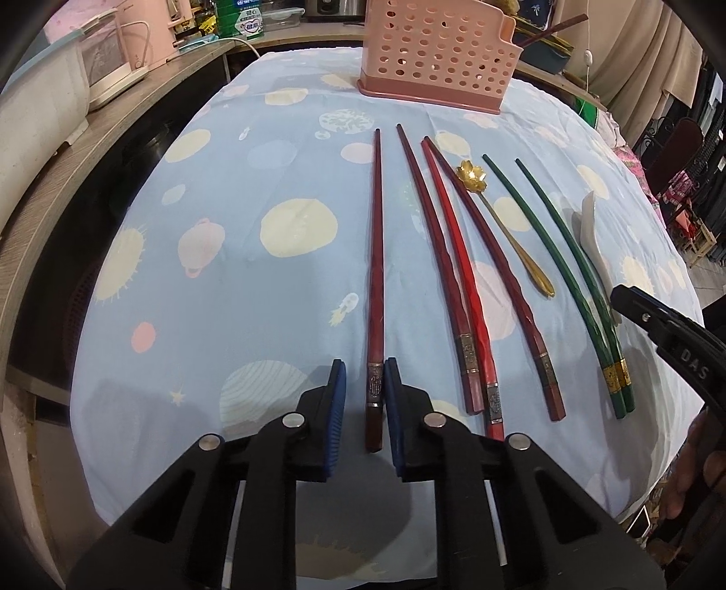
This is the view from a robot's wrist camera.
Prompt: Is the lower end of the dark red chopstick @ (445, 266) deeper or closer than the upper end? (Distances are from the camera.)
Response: closer

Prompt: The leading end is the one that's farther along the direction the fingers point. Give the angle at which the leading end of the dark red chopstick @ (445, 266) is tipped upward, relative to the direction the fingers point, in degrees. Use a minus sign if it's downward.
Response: 48

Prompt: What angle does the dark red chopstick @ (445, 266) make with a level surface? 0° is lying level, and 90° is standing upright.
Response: 1 deg

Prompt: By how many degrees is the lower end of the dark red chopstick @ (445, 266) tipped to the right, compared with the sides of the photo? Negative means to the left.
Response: 15

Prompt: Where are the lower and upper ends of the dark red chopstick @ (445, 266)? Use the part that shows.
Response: (477, 413) and (397, 125)

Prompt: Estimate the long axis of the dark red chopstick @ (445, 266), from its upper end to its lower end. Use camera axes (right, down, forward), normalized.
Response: [0.09, 0.89, -0.45]

